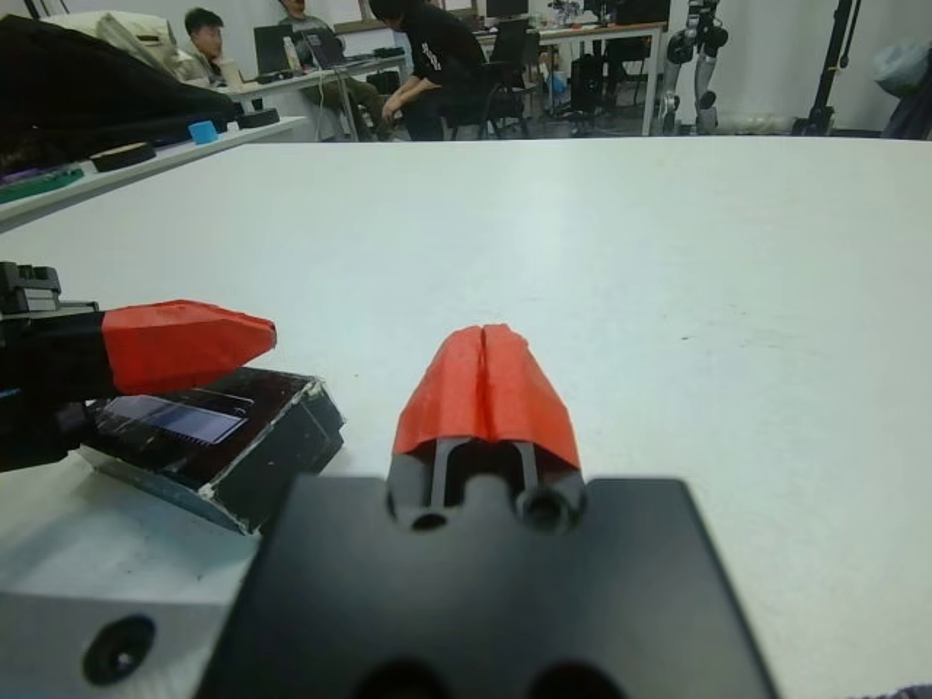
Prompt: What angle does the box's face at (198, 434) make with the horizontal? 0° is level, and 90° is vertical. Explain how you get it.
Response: Normal (right, down, forward): [-0.20, -0.78, -0.59]
Up: [-0.14, -0.81, -0.57]
Result: 4°

